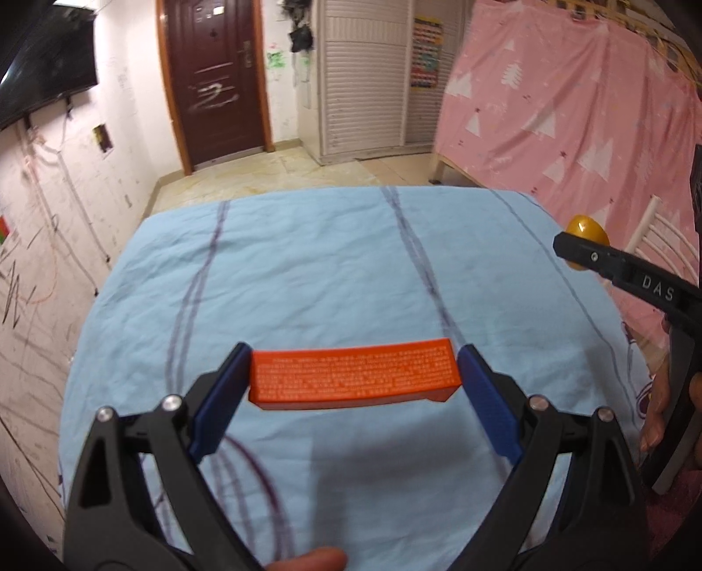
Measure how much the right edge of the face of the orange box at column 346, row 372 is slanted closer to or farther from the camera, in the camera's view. 0°
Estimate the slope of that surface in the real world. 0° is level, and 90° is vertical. 6°
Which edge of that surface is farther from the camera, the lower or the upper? upper
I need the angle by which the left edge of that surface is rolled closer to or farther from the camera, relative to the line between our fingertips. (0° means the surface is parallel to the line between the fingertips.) closer by 1°
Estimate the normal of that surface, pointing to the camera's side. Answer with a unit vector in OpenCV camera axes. (0.02, -0.59, -0.81)
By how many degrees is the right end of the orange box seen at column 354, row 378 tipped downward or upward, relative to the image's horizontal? up by 3°
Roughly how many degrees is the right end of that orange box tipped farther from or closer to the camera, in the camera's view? farther by 3°
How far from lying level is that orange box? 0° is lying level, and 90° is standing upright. 1°
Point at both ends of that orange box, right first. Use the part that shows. column 459, row 367 and column 248, row 379
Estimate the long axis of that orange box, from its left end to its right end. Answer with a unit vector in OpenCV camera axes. (1.00, -0.04, 0.06)
